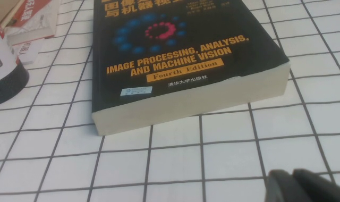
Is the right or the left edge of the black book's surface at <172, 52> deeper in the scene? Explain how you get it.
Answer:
Normal (right, down, forward): x=-0.19, y=-0.74, z=-0.65
Result: left
